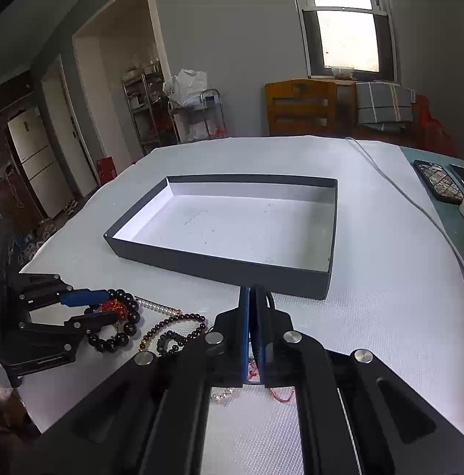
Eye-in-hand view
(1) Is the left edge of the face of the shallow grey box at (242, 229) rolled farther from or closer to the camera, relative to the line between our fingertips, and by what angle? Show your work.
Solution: Normal (right, down, forward): (-0.20, -0.74, -0.64)
Line between the fingertips: (1.00, 0.00, -0.08)
Result: 9° farther from the camera
